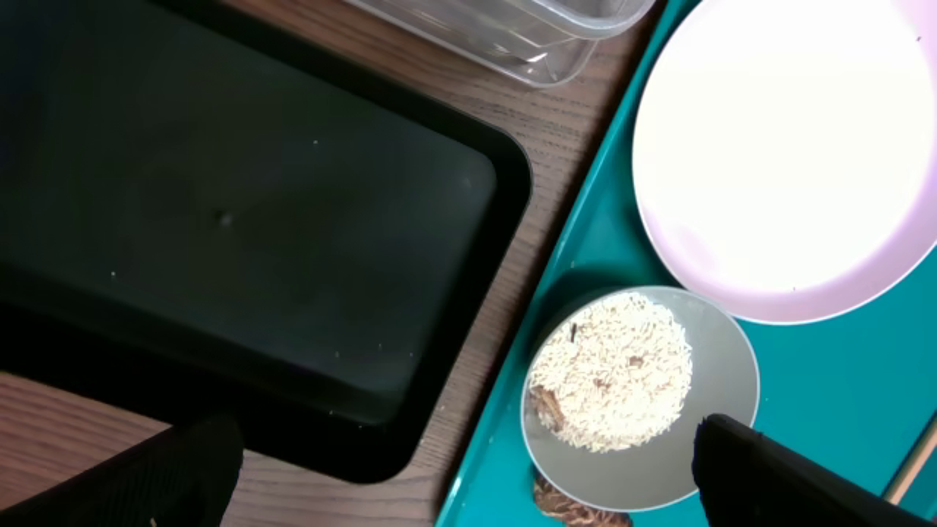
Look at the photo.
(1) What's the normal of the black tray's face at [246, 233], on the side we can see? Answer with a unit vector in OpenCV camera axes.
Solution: x=0.08, y=0.20, z=-0.98
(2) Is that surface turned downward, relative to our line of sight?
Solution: yep
